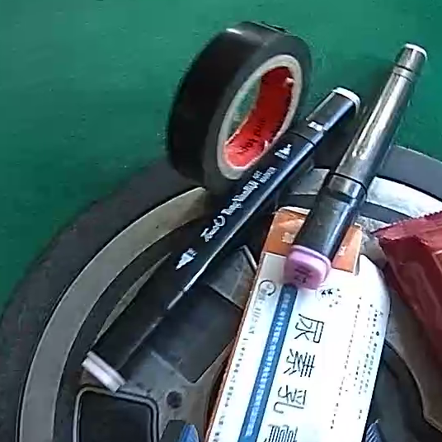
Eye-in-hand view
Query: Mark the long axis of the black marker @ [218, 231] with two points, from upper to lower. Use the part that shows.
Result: [352, 91] and [92, 378]
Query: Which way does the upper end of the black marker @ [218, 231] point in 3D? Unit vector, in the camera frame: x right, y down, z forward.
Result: (0.63, -0.69, 0.35)
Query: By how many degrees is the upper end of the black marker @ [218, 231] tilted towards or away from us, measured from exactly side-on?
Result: 23 degrees away
